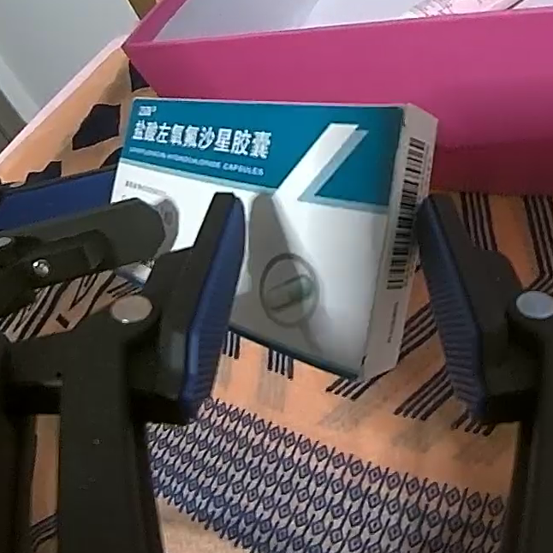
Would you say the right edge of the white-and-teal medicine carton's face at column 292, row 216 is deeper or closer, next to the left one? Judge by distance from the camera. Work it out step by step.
Normal (right, down, forward): x=-0.64, y=-0.04, z=-0.77
Result: Closer.
